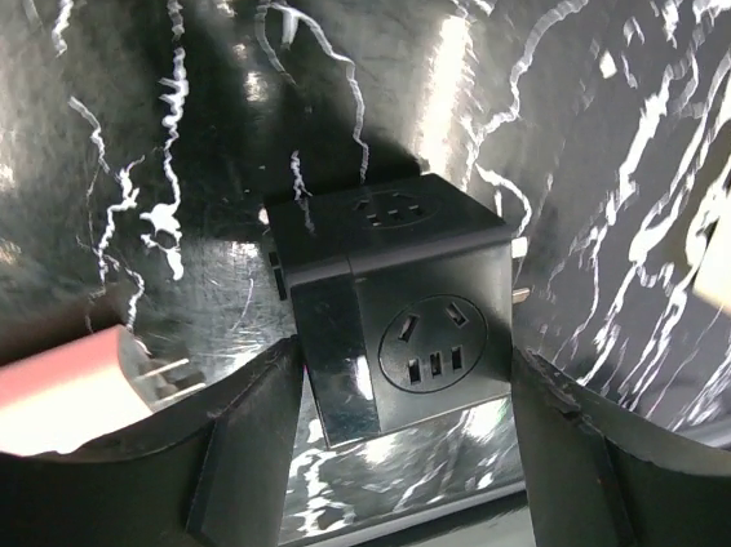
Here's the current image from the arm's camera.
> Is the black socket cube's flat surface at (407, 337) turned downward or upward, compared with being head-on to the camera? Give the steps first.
Normal (right, down, forward): [0.21, 0.39, -0.89]
Result: Down.
